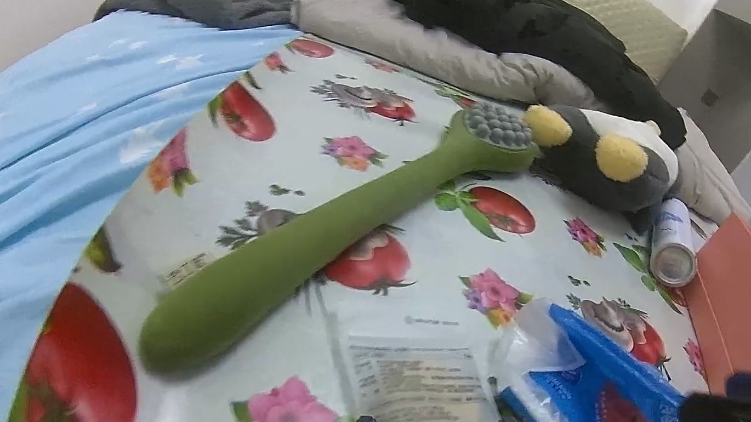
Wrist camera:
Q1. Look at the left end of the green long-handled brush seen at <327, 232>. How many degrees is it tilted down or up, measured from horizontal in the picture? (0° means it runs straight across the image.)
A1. 34 degrees down

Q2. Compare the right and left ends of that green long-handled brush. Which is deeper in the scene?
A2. the right end

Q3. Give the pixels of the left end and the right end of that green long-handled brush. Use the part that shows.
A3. <147, 370> and <524, 120>

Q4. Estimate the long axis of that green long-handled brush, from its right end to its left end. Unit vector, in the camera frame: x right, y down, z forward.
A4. (-0.55, 0.36, -0.75)

